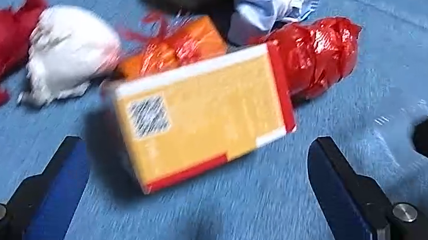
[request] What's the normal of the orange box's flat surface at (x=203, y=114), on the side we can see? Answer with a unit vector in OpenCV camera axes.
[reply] [0.43, 0.11, -0.90]
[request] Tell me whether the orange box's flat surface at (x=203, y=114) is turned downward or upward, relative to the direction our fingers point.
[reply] upward
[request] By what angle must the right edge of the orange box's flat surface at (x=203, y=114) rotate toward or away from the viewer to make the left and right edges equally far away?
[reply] turn it 24 deg toward the viewer
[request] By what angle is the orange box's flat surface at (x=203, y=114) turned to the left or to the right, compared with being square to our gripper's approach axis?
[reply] 23 deg to the right
